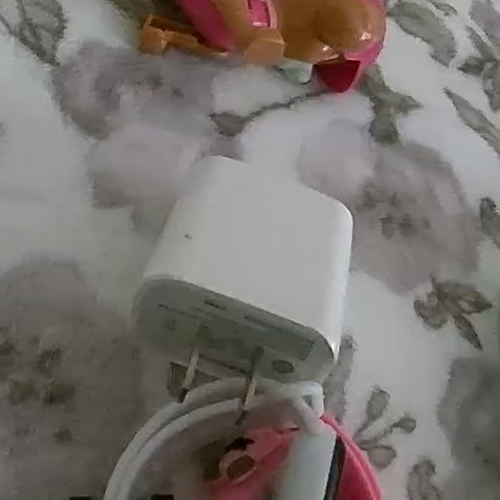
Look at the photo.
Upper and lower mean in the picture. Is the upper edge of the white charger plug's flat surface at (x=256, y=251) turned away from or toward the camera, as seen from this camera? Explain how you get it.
Normal (right, down, forward): [0.29, -0.61, -0.74]
Result: Away from the camera.
